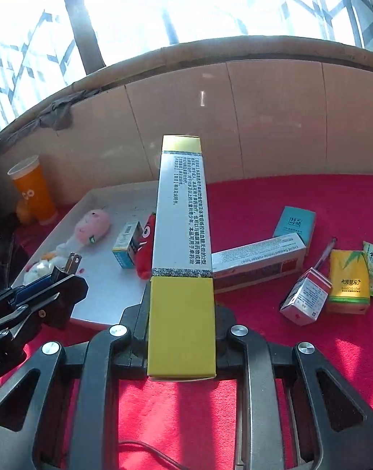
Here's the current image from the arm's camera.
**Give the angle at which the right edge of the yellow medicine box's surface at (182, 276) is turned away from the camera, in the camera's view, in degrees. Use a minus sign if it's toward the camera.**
1

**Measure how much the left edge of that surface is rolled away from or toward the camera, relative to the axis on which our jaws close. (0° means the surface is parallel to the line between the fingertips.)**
1° away

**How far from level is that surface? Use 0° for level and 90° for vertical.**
22°

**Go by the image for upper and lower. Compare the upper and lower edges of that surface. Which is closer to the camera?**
Lower

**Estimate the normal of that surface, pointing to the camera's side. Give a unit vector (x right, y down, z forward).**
[0.03, -0.53, -0.85]

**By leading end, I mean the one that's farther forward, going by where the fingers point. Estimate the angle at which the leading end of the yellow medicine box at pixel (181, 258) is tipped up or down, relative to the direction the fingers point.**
44° up

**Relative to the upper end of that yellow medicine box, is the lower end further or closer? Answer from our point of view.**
Closer

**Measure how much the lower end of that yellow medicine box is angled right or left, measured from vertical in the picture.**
0°

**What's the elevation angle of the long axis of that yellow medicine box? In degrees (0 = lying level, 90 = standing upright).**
17°

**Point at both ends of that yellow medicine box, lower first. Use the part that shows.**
(180, 381) and (180, 134)

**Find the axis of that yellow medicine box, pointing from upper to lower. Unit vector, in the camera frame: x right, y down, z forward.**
[0.01, 0.85, -0.53]

